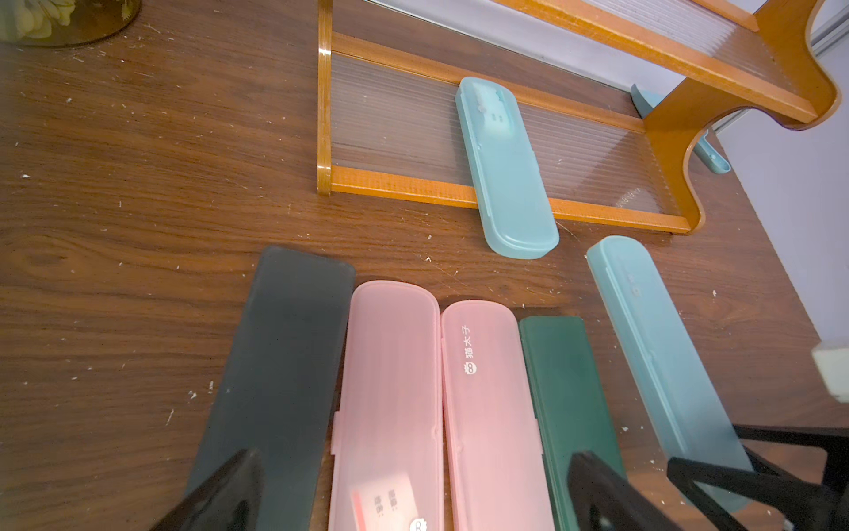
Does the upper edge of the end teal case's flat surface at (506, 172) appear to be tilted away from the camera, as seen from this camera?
Yes.

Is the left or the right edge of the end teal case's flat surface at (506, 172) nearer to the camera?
Left.

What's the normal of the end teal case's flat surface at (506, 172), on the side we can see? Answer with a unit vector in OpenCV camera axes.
[0.28, -0.44, -0.85]

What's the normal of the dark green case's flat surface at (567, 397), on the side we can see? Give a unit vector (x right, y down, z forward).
[0.30, -0.43, -0.85]

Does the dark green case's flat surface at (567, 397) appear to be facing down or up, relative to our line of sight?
Up.

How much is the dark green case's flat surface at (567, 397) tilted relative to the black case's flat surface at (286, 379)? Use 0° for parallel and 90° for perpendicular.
2 degrees.

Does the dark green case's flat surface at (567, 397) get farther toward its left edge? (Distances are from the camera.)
No.

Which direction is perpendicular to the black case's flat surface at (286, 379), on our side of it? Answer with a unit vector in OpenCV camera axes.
[0.27, -0.44, -0.85]

